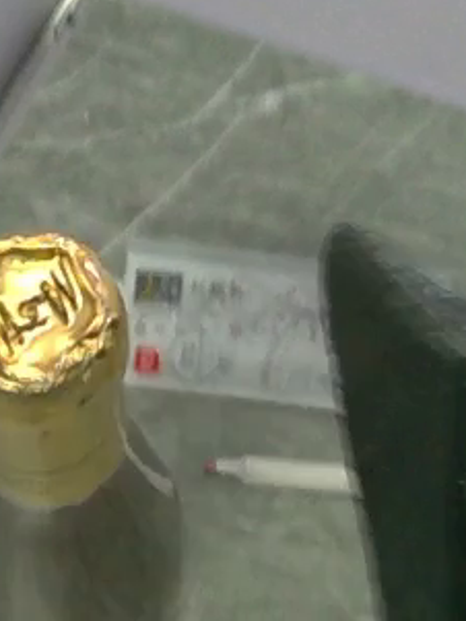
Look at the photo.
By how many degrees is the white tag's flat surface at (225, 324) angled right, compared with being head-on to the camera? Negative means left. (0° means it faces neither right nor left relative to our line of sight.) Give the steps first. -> Normal (right, down, forward): x=0.14, y=-0.40, z=-0.90
Result: 9
